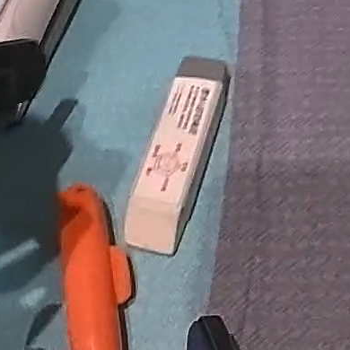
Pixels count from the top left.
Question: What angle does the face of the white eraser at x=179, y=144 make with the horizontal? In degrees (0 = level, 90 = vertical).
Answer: 1 degree

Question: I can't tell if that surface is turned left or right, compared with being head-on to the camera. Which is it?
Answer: left

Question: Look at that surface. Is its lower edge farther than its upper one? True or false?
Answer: false

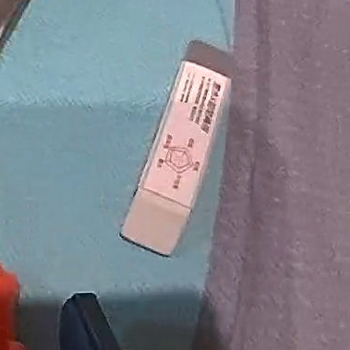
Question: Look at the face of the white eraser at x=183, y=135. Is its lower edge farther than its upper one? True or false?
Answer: false

